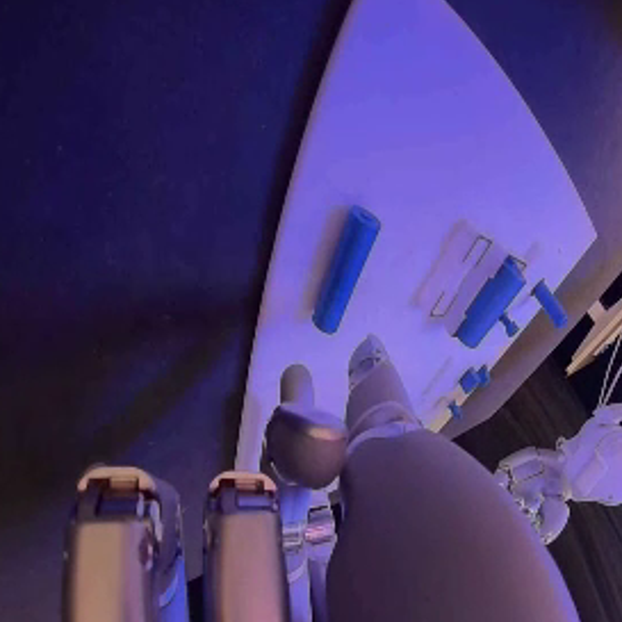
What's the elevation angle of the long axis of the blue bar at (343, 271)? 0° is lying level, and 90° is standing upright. 1 degree
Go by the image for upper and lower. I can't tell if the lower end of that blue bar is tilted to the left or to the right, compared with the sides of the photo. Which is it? to the left
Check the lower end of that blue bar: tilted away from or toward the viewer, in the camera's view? away from the viewer
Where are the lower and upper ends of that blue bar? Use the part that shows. (322, 331) and (366, 210)
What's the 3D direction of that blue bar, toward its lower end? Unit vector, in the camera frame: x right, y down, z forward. (-0.30, 0.78, 0.54)
